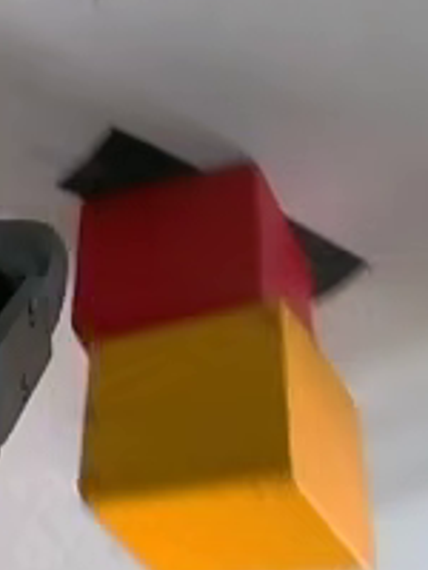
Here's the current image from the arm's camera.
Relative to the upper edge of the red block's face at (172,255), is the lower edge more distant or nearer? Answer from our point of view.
nearer
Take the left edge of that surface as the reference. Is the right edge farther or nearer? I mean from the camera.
nearer
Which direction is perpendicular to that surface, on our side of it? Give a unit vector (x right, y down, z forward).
[-0.30, -0.65, -0.70]
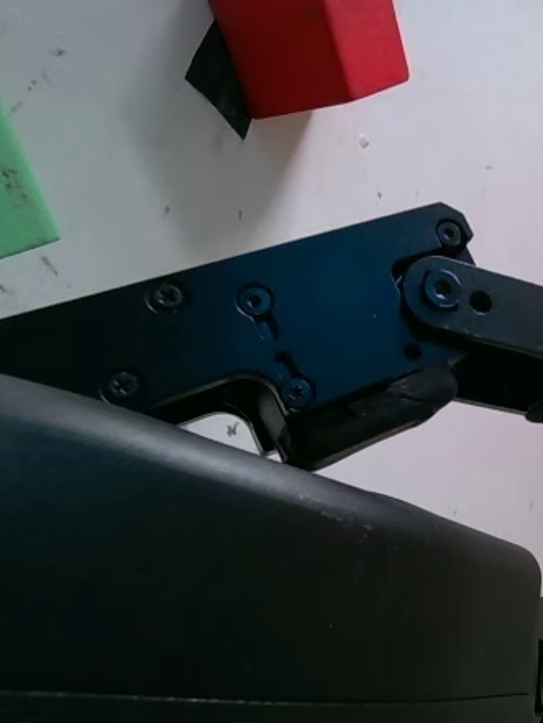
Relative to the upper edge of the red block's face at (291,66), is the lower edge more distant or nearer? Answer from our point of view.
more distant
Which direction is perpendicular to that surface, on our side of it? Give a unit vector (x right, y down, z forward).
[-0.63, 0.54, -0.55]
